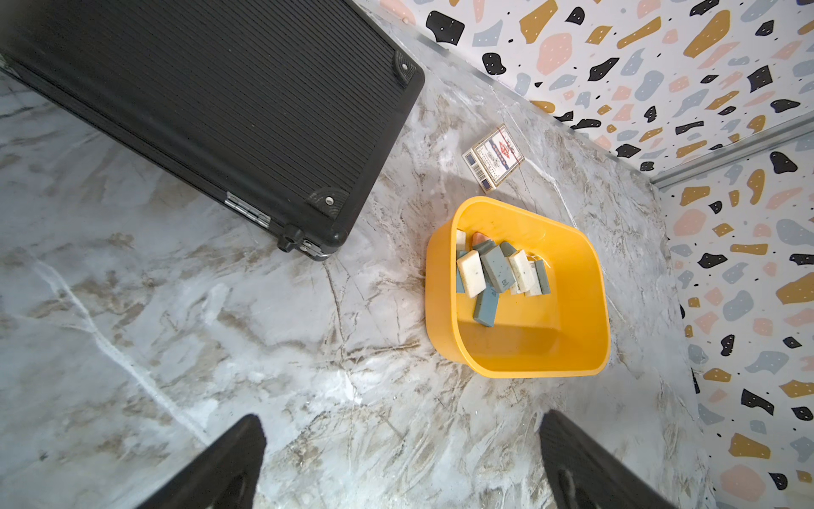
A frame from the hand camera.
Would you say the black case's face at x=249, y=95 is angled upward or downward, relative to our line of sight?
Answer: upward
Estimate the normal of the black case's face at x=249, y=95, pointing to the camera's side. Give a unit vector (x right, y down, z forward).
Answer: (0.46, -0.22, -0.86)
